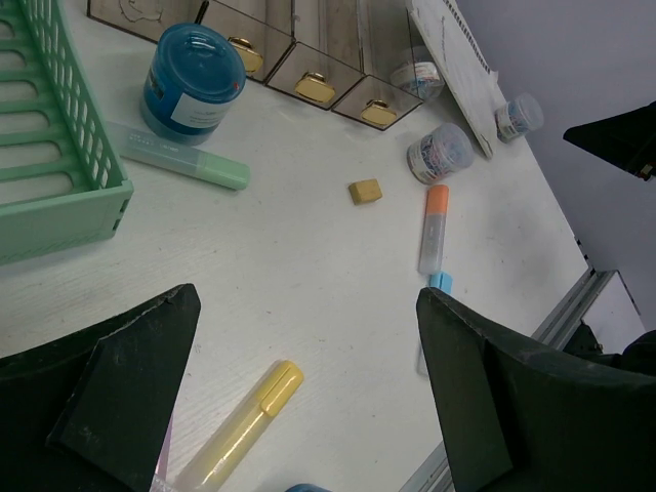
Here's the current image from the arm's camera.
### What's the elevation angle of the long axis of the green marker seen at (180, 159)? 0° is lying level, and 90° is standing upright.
4°

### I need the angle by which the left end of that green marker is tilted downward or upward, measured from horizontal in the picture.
17° upward

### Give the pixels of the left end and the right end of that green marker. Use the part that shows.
(103, 136) and (249, 180)

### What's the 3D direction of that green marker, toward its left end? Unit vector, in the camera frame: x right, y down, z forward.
(-0.86, -0.22, -0.45)

